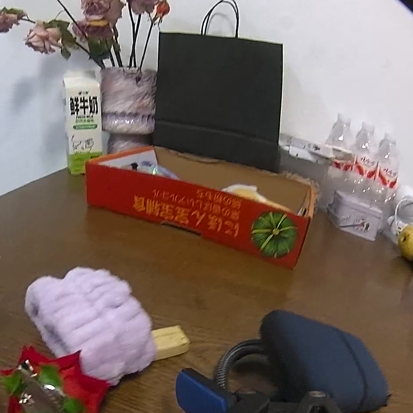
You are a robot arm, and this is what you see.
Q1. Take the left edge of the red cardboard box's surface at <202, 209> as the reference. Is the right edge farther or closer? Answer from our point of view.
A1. closer

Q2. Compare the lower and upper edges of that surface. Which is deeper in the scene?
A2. the lower edge

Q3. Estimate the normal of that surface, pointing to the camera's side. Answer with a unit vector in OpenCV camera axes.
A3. x=-0.33, y=0.29, z=-0.90

